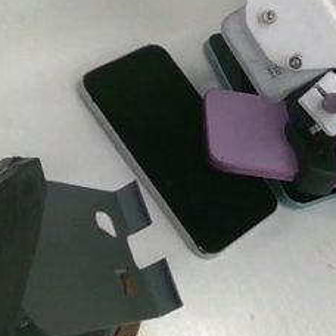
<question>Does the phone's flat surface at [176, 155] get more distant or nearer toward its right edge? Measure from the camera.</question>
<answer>more distant</answer>
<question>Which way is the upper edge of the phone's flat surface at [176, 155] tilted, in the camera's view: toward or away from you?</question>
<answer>away</answer>
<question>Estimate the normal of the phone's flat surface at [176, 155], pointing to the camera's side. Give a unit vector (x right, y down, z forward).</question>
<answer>(0.27, -0.40, -0.88)</answer>
